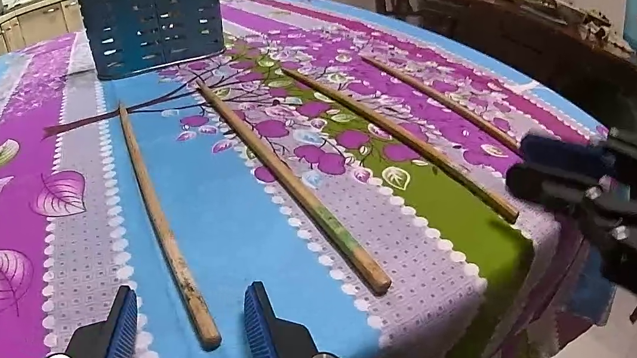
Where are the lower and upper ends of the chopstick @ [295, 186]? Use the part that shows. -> [385, 292] and [197, 85]
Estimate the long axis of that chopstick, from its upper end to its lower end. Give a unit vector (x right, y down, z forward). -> (0.54, 0.52, -0.67)
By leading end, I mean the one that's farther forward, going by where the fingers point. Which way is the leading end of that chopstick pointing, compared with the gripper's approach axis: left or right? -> left
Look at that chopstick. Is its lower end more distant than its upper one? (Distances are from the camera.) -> no
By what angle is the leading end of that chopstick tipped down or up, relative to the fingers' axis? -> up by 20°
